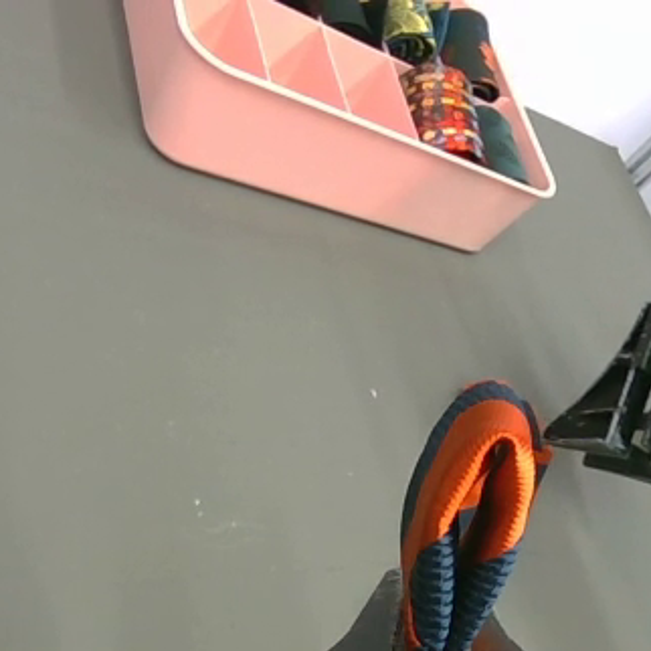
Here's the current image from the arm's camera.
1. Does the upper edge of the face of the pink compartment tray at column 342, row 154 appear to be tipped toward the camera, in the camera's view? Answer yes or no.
Yes
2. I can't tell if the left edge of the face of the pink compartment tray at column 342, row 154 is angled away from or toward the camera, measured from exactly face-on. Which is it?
Toward the camera
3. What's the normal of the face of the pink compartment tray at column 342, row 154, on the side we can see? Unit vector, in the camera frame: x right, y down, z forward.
[0.15, 0.86, -0.49]
